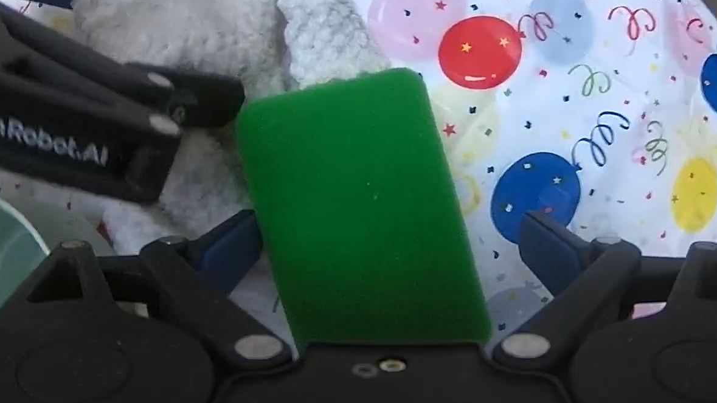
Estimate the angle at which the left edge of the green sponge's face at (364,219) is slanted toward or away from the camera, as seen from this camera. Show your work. Normal (right, down, forward): x=0.04, y=0.00, z=-1.00
Result: 3° toward
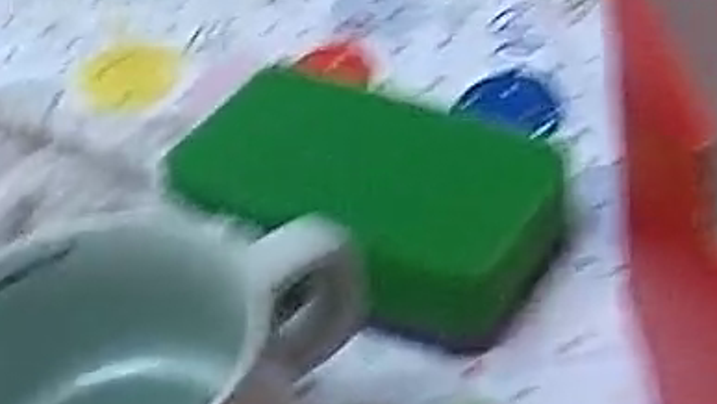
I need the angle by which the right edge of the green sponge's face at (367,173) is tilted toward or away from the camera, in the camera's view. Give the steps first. Normal (right, down, forward): x=-0.06, y=-0.78, z=-0.62
Result: 6° toward
